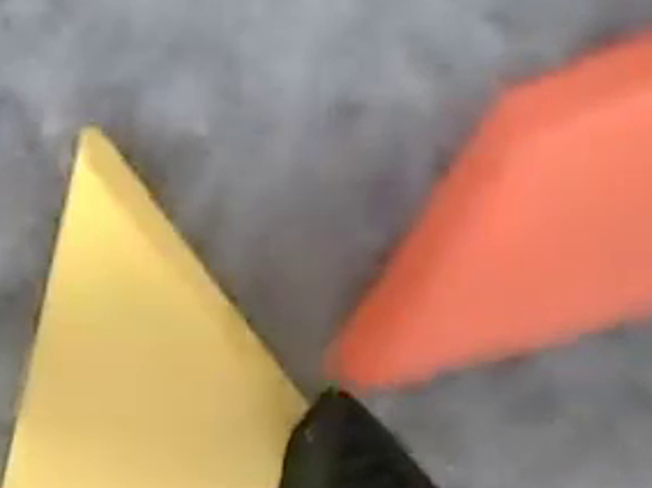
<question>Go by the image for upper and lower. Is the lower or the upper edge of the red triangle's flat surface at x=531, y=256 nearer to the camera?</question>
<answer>upper</answer>
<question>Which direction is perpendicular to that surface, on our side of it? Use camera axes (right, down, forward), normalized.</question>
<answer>[0.07, 0.62, -0.78]</answer>
